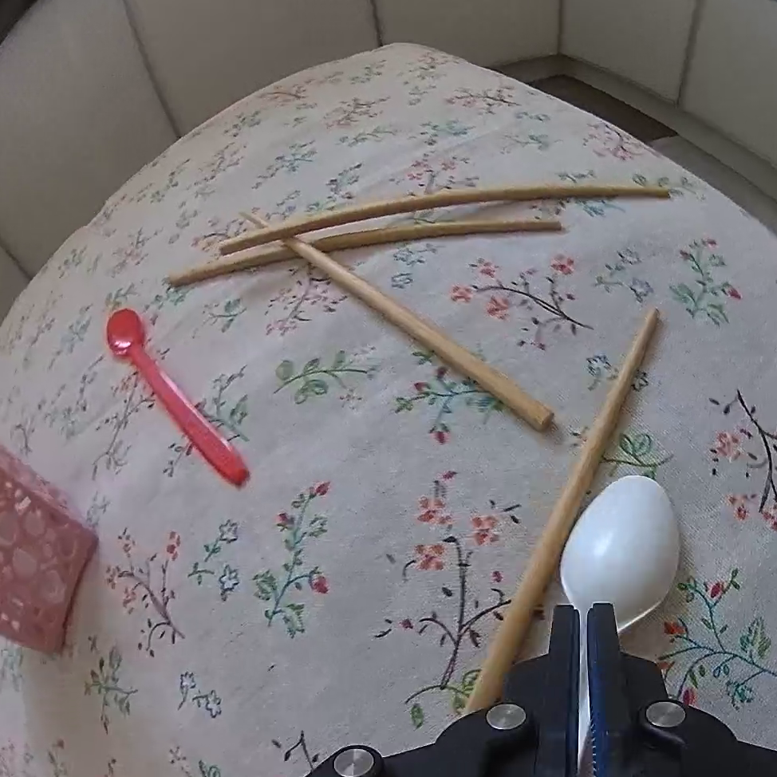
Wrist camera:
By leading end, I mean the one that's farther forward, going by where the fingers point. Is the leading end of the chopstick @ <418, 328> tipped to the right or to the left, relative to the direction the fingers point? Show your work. Ends: left <285, 237>; right <550, 423>
Axis, right to left (right, down, forward): x=-0.65, y=-0.52, z=0.56
Fingers: x=0.37, y=-0.06, z=0.93
Result: to the left
